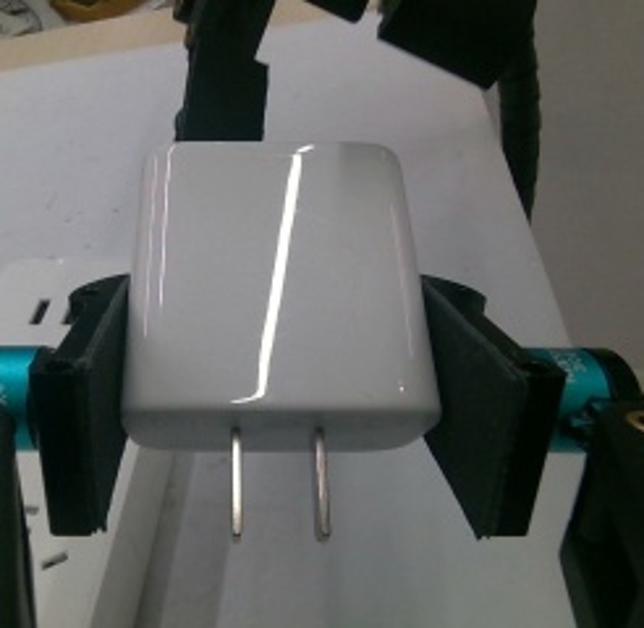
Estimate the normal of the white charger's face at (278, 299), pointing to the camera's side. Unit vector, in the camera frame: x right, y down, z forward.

x=0.13, y=-0.42, z=-0.90

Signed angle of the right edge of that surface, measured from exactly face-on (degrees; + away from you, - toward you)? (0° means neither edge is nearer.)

4

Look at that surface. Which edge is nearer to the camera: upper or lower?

The lower edge.

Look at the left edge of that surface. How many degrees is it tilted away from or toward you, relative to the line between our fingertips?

Away from me by 2°.

